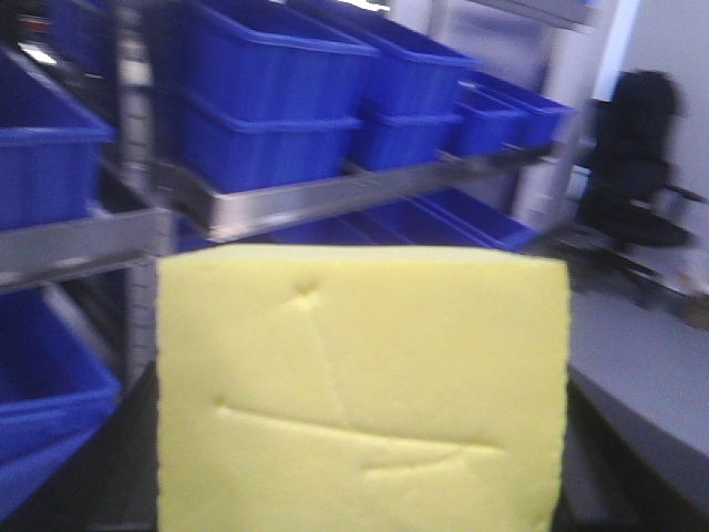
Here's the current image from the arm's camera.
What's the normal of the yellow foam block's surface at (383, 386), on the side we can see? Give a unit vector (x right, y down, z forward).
[0.04, 0.08, -1.00]
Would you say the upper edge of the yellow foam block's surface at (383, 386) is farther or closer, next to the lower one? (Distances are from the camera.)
Closer
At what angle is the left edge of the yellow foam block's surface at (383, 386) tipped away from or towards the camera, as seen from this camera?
6° towards
